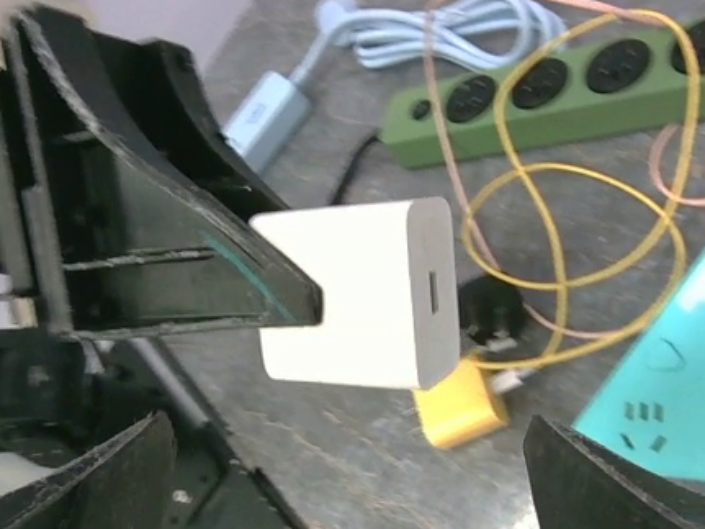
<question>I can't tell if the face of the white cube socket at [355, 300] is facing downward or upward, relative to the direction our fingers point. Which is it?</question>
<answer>Upward</answer>
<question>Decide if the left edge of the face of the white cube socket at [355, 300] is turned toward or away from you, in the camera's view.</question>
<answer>Away from me</answer>
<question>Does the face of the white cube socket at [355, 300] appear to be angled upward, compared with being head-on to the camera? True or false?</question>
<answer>False</answer>
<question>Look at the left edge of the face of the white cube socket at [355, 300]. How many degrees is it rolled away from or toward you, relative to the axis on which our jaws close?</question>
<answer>Away from me by 31°</answer>
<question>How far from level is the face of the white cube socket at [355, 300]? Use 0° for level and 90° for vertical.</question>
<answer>30°</answer>
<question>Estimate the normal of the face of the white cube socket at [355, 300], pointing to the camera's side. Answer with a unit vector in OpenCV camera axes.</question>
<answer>x=-0.52, y=0.13, z=-0.85</answer>
